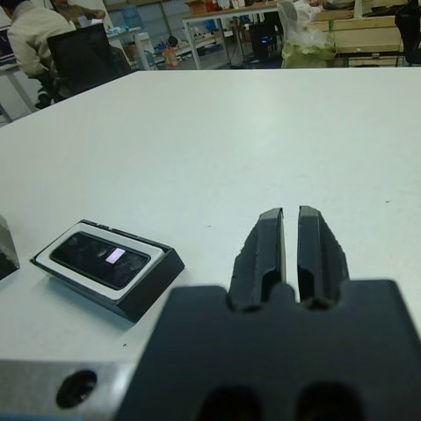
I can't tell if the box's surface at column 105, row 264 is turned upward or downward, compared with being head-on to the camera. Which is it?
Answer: Up.
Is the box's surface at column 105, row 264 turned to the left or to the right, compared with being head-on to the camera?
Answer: Left.
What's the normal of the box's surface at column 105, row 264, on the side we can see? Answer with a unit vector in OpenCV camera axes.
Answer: [-0.32, -0.74, -0.60]
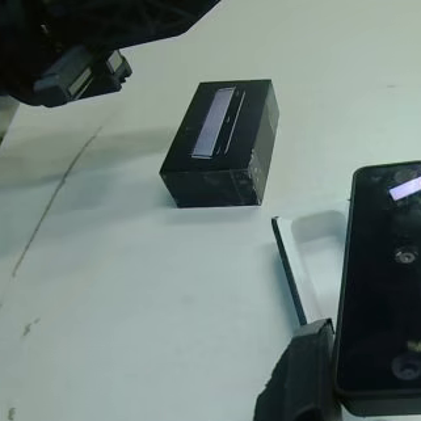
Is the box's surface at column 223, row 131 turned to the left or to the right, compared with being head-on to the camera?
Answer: Left.
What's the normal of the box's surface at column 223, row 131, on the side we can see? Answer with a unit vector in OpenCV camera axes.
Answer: [-0.28, -0.72, -0.64]
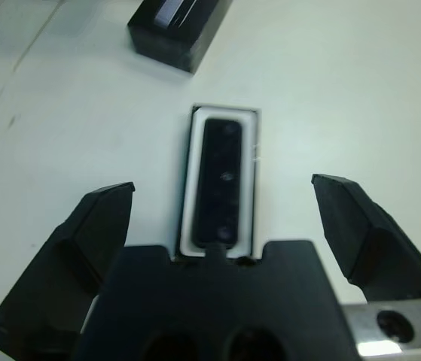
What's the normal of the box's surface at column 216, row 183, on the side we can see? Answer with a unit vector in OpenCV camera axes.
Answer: [0.01, -0.27, -0.96]
